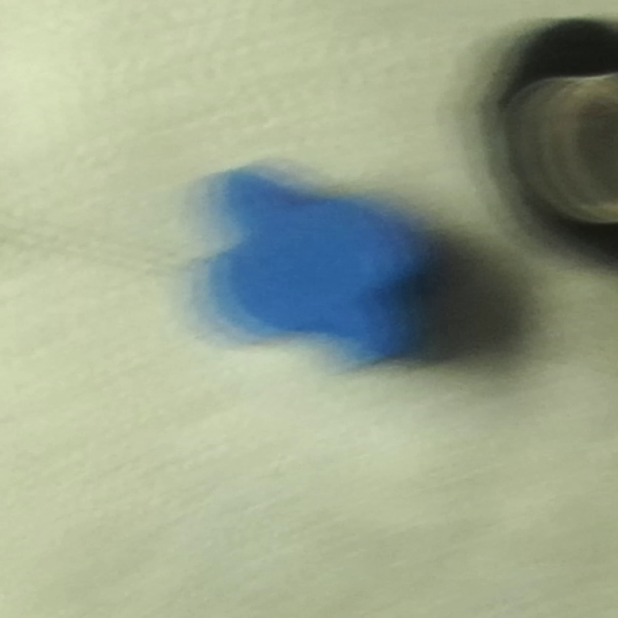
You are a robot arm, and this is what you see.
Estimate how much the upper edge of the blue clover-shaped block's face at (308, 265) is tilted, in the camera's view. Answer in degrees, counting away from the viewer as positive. 3
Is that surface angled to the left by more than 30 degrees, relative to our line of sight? no
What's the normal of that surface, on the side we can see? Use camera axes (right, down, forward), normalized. (-0.28, -0.02, -0.96)
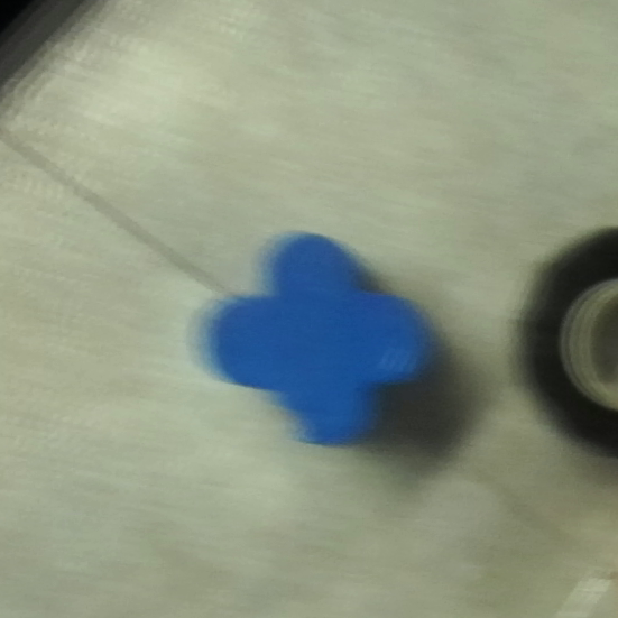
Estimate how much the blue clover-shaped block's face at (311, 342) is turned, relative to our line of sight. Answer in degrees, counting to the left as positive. 6
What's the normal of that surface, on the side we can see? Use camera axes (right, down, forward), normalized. (-0.11, -0.01, -0.99)
